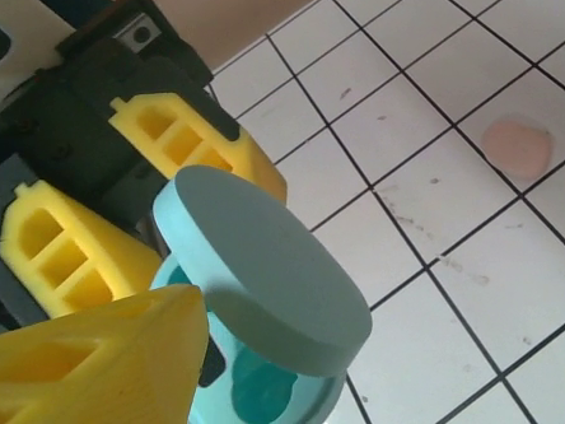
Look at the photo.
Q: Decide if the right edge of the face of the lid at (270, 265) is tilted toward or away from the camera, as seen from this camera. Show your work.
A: Normal (right, down, forward): x=0.61, y=-0.69, z=-0.38
Result: Away.
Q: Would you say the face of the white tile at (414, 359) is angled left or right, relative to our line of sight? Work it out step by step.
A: Normal (right, down, forward): x=-0.50, y=-0.42, z=-0.76
Result: Left.
